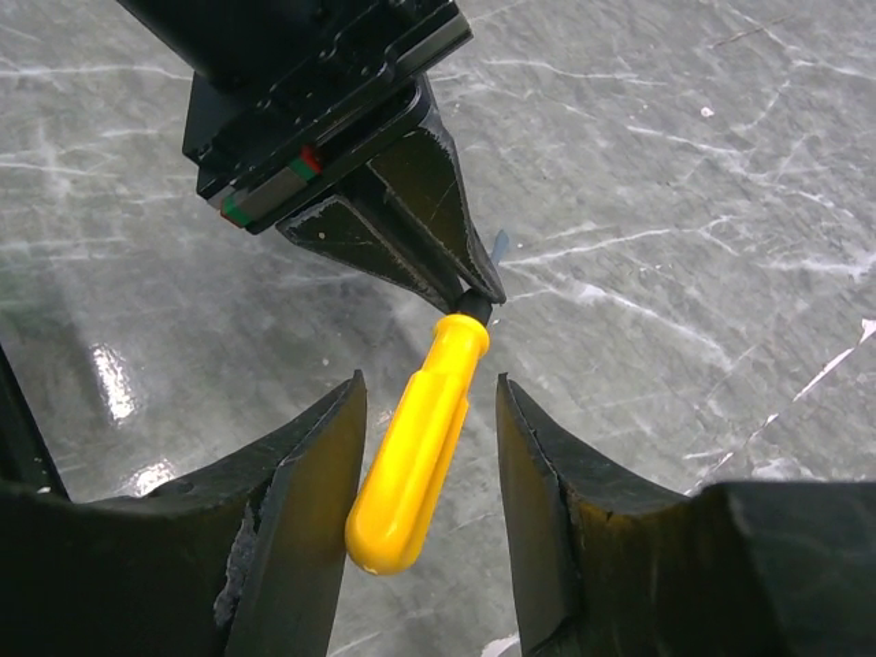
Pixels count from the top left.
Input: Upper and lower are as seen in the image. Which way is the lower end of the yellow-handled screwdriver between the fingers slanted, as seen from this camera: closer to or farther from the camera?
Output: closer
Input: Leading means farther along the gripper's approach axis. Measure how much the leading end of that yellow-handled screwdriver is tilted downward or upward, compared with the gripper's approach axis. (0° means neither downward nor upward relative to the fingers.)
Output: 8 degrees down
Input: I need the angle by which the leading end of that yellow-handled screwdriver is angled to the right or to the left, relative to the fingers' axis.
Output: 15 degrees right
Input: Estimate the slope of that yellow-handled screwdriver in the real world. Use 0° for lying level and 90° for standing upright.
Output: 22 degrees
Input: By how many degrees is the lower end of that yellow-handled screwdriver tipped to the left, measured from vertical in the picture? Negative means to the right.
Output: 21
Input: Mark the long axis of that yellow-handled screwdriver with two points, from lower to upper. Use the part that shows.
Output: <370, 572> and <478, 292>
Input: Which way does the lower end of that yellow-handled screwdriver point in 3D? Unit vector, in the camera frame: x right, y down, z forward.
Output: [-0.28, 0.65, -0.71]
